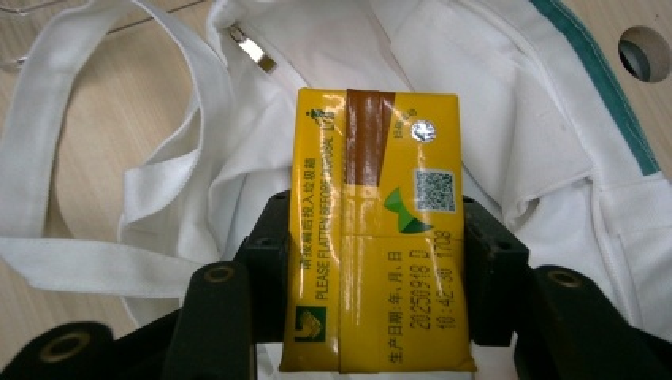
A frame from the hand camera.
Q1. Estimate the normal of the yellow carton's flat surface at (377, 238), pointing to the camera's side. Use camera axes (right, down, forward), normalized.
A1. (0.01, -0.24, -0.97)

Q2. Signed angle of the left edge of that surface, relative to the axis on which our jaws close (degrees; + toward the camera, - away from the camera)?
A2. 0

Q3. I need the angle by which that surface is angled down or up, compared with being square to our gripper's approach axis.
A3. up by 32 deg

